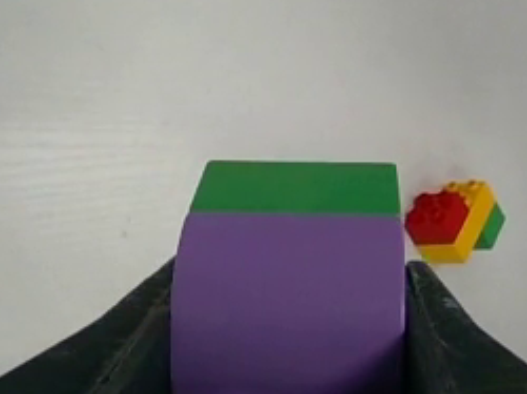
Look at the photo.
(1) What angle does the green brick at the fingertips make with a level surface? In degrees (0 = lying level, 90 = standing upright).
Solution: 47°
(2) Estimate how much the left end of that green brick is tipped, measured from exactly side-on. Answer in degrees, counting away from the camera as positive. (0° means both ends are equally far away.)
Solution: 0
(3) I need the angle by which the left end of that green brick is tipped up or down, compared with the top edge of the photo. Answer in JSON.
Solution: {"direction": "up", "degrees": 1}
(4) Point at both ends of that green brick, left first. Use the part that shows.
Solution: x=192, y=188 and x=399, y=190
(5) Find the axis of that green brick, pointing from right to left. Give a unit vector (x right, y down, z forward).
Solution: x=-1.00, y=-0.01, z=0.04
